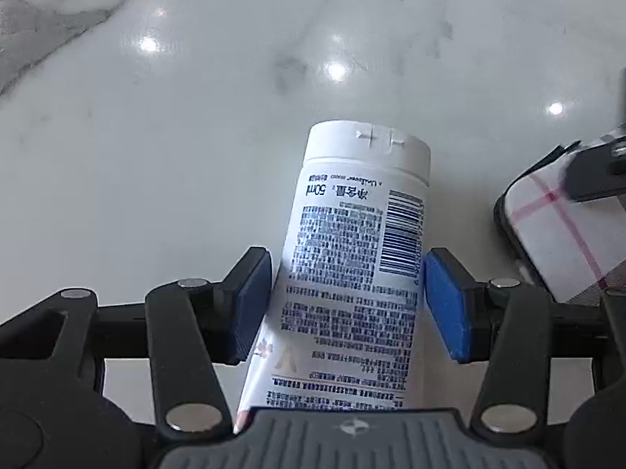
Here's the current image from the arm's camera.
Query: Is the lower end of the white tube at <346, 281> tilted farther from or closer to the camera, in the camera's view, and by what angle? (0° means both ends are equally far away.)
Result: Closer by 8°
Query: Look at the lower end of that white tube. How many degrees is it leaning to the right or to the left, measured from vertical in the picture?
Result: Left by 11°
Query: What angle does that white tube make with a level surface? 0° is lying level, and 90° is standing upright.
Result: 11°
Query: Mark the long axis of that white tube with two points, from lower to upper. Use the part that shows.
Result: <314, 437> and <378, 124>
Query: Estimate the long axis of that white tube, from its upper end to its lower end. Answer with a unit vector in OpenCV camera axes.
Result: x=-0.21, y=0.96, z=-0.19
